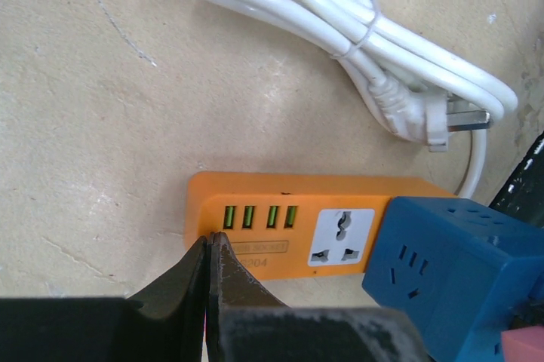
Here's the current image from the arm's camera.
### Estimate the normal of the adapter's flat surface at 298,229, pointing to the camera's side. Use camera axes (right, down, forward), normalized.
[0.36, 0.32, -0.88]

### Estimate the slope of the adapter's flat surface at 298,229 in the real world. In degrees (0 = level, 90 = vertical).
1 degree

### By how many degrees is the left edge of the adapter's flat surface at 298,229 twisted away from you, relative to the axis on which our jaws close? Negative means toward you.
-13

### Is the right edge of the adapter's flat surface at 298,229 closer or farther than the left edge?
farther

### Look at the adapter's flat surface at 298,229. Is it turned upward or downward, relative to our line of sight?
down

